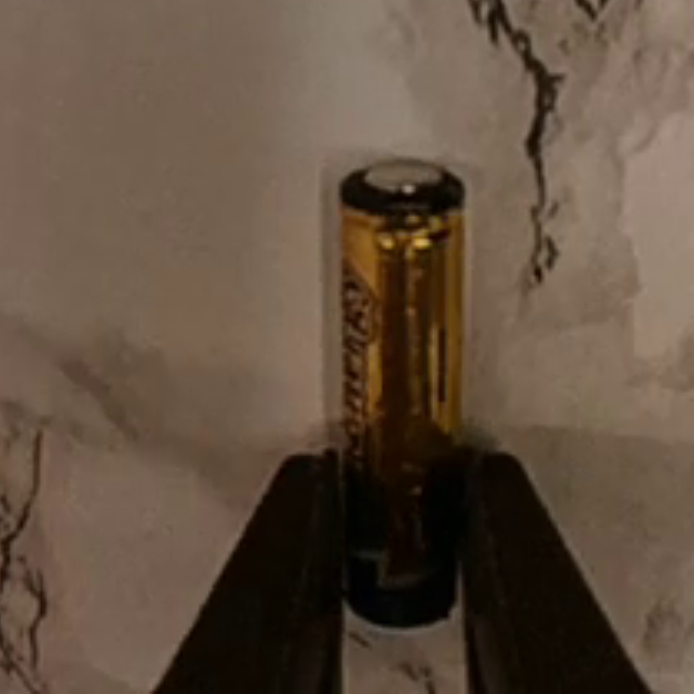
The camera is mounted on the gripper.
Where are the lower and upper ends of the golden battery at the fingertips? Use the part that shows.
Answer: (401, 626) and (403, 161)
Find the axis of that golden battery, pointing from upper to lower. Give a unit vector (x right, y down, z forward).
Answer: [0.01, 0.92, 0.39]
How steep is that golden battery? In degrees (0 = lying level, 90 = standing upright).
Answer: 2 degrees
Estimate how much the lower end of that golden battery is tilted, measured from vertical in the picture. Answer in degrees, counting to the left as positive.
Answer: 0
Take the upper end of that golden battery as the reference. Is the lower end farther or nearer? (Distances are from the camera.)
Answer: farther
